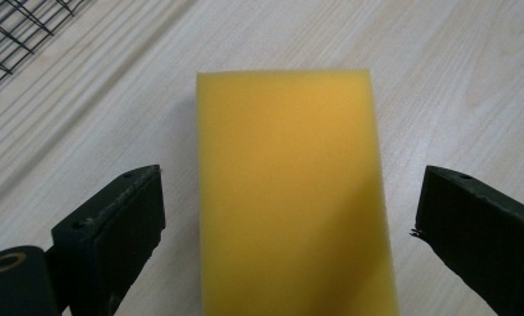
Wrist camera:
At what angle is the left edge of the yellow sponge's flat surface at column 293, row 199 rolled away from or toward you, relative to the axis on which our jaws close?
3° toward me.
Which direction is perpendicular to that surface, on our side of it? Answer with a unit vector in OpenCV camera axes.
x=0.05, y=-0.14, z=-0.99
